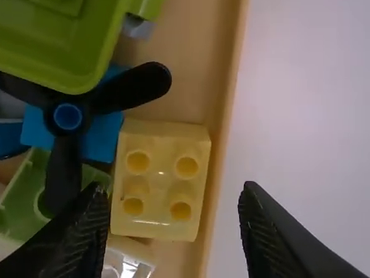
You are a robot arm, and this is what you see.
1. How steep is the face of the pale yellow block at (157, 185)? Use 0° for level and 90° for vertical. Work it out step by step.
Normal (right, down, forward): x=0.12, y=0.30, z=-0.95
Up: x=0.09, y=0.35, z=-0.93
Result: 4°
